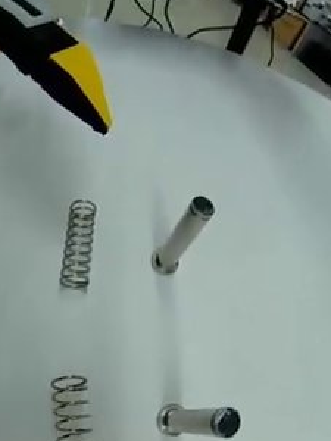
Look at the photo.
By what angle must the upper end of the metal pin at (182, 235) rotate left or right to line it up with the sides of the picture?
Turn it 35 degrees left.
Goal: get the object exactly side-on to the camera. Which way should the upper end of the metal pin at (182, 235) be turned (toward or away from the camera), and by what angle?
Turn it 52 degrees away from the camera.
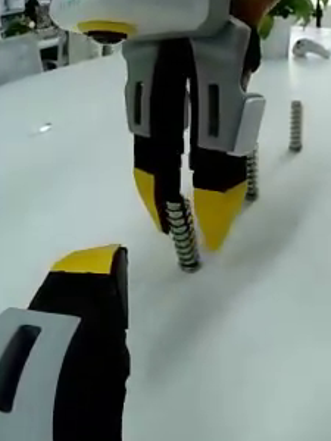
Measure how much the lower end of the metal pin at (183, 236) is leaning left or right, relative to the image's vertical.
13 degrees right.
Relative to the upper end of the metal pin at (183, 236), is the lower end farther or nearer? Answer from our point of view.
Farther.
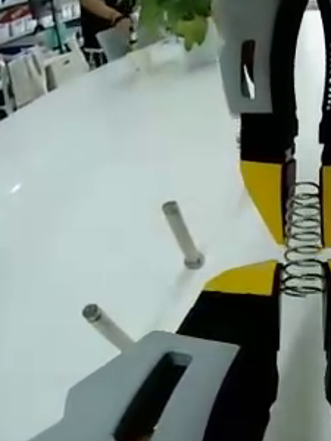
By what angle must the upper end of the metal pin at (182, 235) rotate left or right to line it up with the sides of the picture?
Turn it 25 degrees right.
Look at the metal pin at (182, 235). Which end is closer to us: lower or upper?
Upper.
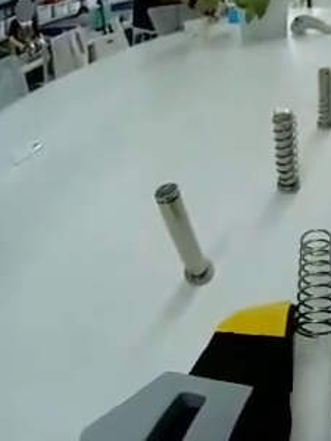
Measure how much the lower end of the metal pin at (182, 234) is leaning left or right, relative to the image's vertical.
23 degrees right.
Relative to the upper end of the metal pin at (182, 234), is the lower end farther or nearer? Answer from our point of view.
Farther.
